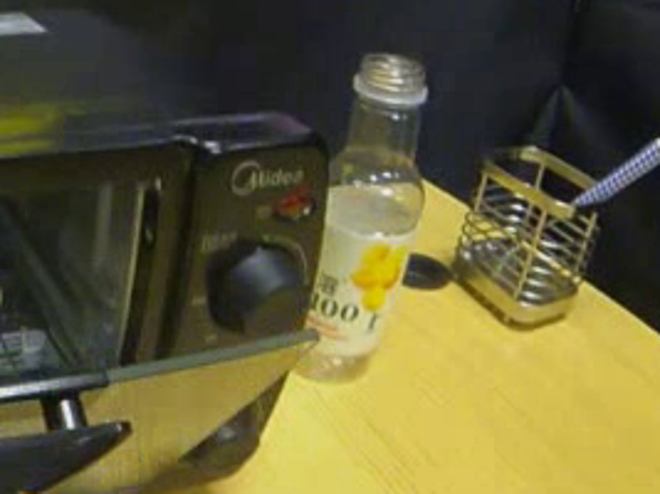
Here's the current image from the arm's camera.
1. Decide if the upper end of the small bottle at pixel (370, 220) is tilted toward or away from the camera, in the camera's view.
Toward the camera
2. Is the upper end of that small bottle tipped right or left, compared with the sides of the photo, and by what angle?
Right by 11 deg
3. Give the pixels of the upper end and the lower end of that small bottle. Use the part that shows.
(391, 54) and (328, 383)
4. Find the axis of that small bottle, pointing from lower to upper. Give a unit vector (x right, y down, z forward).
x=0.17, y=-0.93, z=-0.33
